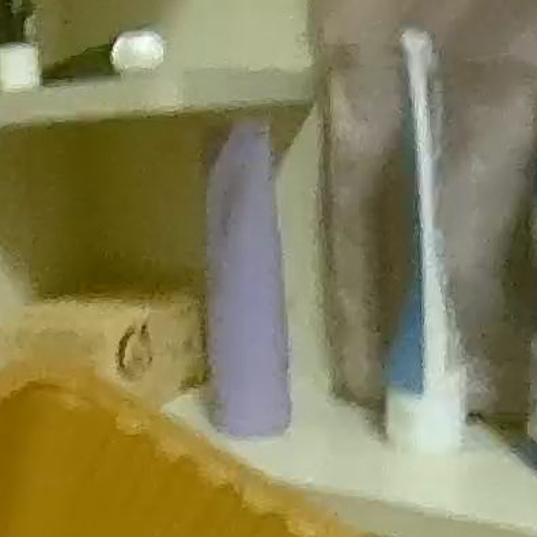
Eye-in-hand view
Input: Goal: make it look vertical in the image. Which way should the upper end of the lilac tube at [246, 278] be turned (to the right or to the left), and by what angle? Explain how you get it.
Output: Ends: upper [234, 120]; lower [255, 437]
Result: Turn it to the right by 4 degrees.
